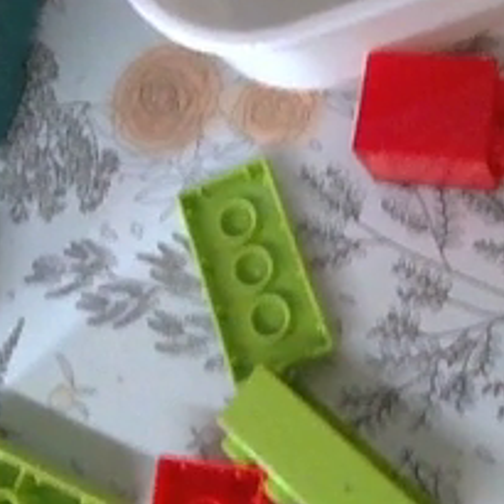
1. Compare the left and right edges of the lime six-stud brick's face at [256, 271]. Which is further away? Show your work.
Normal (right, down, forward): x=-0.32, y=-0.21, z=-0.92
Result: left
